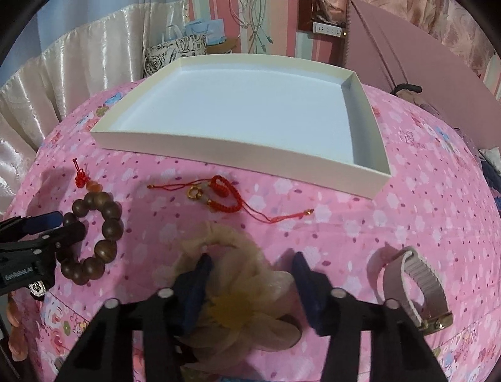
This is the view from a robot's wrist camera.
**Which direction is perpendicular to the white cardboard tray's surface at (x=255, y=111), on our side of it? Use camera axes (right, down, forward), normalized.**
(-0.04, -0.55, -0.83)

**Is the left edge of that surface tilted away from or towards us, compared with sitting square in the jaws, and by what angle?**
away by 2 degrees

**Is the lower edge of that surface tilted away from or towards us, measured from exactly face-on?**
towards

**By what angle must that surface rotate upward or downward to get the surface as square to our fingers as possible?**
turn it down by 44 degrees

